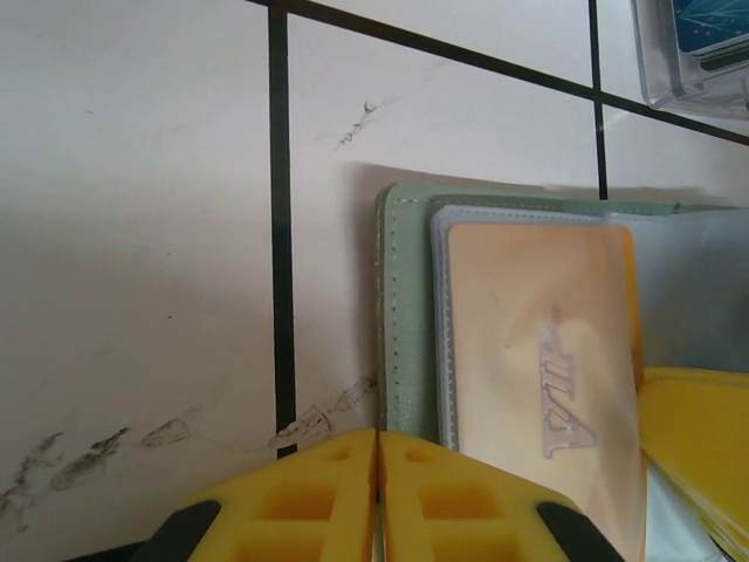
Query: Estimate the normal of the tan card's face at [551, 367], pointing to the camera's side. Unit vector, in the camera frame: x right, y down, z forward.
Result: (0.42, -0.06, -0.91)
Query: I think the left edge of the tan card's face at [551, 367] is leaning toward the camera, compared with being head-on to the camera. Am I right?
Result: Yep
